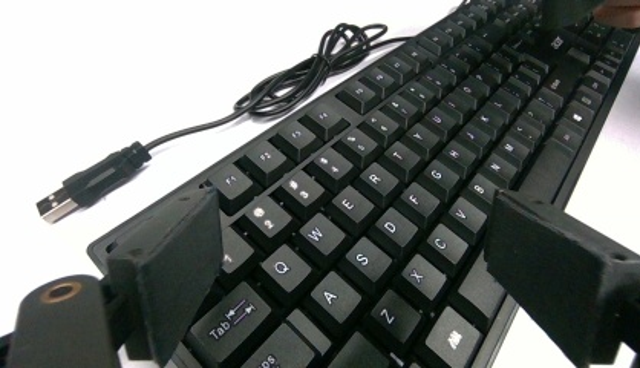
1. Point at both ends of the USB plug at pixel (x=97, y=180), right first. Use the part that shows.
(x=145, y=148) and (x=42, y=216)
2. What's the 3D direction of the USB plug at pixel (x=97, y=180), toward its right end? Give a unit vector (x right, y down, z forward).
[0.66, -0.62, 0.41]
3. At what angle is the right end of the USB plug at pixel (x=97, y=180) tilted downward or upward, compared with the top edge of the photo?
up by 33°
